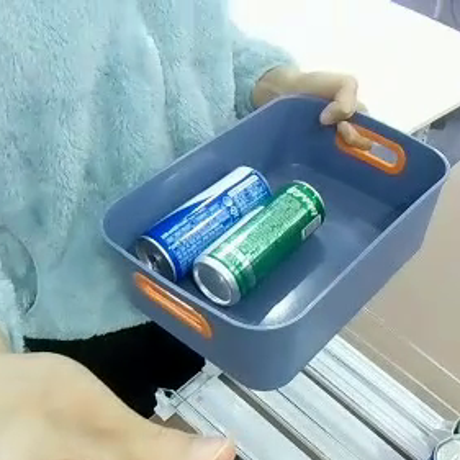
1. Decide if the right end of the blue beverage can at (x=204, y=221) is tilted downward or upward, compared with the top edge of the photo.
up
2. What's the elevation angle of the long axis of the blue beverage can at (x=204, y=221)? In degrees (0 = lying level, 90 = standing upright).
1 degree
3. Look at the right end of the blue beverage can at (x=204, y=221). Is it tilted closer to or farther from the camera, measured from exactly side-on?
farther
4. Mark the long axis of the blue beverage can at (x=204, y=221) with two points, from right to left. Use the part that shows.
(x=262, y=174) and (x=147, y=268)
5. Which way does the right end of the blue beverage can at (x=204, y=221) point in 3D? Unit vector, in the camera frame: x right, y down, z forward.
[0.65, -0.55, 0.52]
